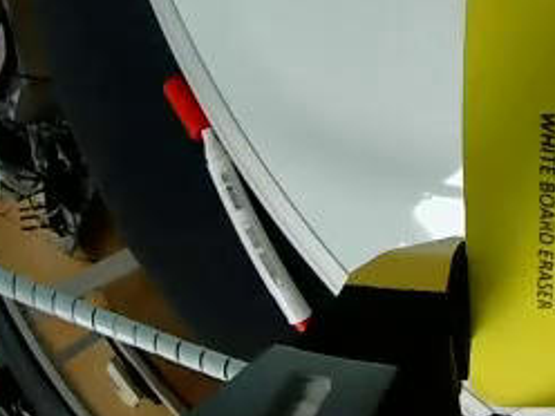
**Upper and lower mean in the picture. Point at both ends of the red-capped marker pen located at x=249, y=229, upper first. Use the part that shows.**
x=206, y=128 and x=304, y=324

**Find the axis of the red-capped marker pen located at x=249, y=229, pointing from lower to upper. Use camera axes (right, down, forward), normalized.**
[-0.43, -0.90, -0.06]

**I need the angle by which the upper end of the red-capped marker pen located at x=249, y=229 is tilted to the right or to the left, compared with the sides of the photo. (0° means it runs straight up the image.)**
left by 27 deg

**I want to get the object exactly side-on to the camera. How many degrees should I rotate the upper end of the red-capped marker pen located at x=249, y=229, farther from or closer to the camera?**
turn it farther from the camera by 4 deg

